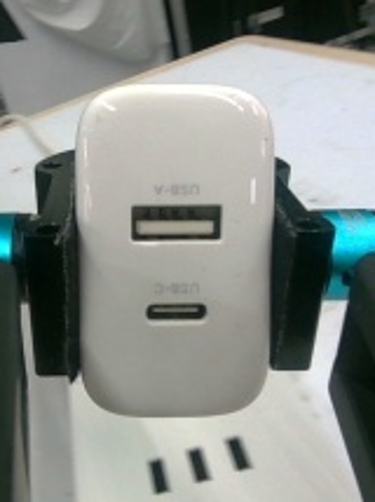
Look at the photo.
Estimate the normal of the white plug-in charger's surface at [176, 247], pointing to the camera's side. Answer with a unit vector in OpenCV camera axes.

x=0.10, y=0.18, z=-0.98

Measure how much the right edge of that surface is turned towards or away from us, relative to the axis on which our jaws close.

2 deg towards.

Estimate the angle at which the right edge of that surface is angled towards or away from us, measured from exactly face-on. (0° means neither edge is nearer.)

5 deg away.

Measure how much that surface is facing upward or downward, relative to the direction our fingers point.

11 deg up.

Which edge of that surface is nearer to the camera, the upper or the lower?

Upper.

